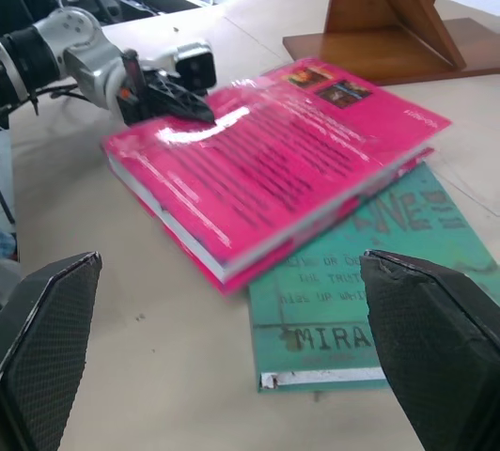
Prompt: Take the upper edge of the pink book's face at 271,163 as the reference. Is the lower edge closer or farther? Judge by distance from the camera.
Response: Closer.

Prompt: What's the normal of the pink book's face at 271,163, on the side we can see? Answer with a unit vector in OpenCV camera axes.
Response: x=0.07, y=-0.65, z=-0.76

